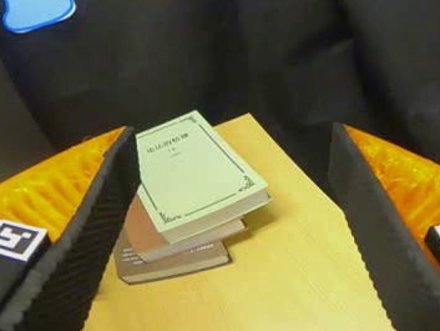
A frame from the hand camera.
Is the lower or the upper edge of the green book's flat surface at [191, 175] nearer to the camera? Lower.
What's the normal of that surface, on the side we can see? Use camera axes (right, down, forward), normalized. [-0.29, -0.58, -0.76]
